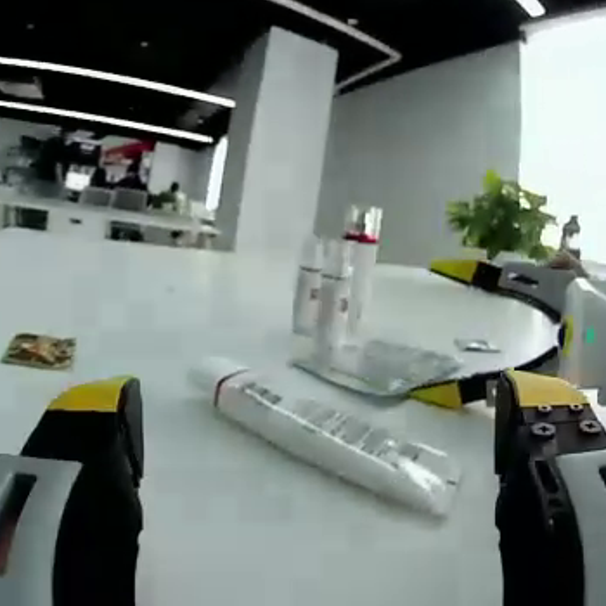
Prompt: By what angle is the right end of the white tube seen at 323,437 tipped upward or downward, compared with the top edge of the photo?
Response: down by 25°

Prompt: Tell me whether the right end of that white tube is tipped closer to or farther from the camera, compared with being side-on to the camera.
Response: closer

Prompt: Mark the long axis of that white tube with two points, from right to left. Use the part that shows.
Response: 459,488 and 195,367

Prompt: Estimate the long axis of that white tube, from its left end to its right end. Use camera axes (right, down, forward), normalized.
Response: (0.84, 0.32, -0.43)

